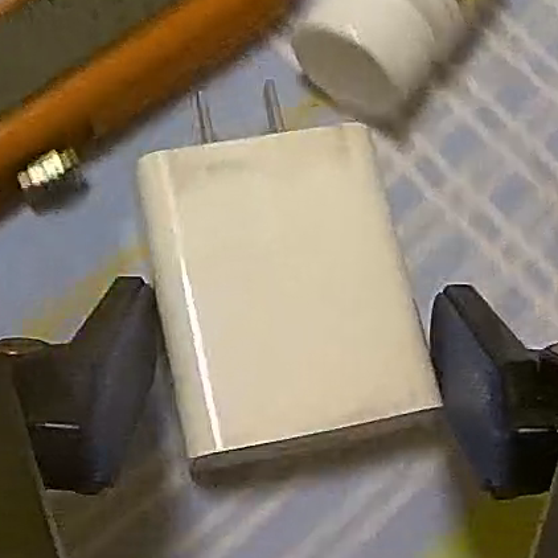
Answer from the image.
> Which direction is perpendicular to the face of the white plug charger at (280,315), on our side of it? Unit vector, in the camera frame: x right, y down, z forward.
x=0.05, y=-0.29, z=-0.95
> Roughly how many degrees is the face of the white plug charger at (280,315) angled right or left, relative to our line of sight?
right by 3°
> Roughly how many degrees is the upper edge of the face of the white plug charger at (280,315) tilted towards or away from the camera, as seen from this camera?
away by 15°
